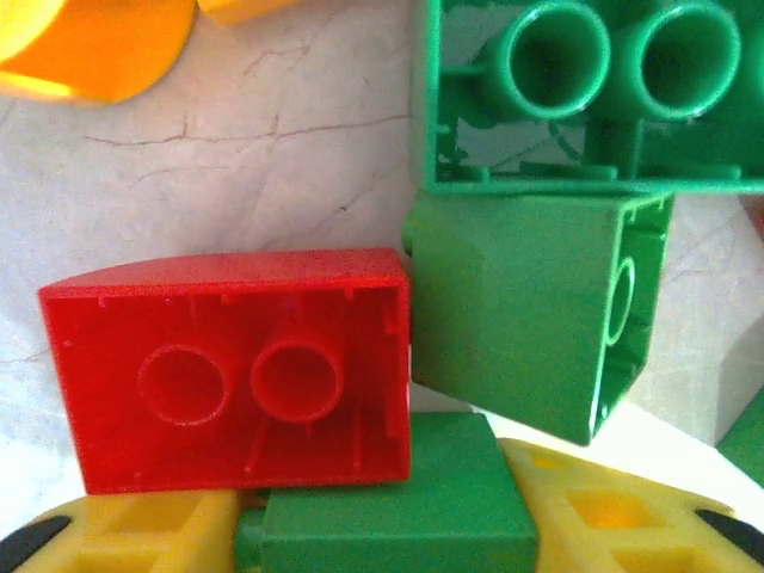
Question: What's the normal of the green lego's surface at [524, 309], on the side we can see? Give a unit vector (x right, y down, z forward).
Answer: x=-0.66, y=0.25, z=-0.71

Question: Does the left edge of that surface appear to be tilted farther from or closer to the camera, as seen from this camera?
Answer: farther

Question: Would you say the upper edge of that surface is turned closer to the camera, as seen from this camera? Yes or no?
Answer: yes

